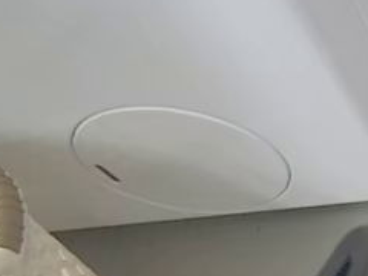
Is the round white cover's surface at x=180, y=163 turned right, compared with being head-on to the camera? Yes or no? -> No
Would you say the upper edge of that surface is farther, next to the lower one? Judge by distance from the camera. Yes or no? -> No
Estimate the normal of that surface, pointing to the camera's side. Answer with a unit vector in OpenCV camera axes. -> x=-0.21, y=0.84, z=-0.50
